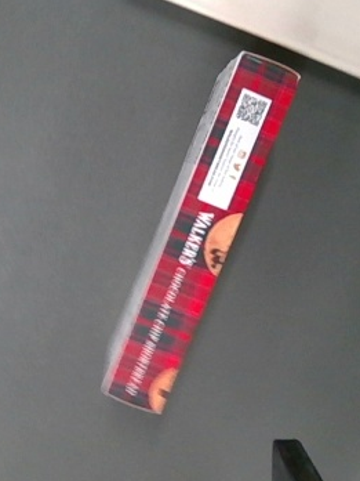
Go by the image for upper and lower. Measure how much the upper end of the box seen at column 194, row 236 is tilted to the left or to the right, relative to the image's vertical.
right by 23°
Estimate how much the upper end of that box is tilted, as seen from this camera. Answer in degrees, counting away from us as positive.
-6
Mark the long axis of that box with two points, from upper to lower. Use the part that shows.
column 269, row 60 and column 124, row 403
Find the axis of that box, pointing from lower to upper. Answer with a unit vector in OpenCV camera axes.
[0.38, -0.92, -0.12]
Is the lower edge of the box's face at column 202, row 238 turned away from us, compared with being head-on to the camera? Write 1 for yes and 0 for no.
1
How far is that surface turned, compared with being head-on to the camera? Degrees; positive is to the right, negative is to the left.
8
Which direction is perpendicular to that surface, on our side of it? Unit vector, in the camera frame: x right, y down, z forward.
[0.09, 0.16, -0.98]
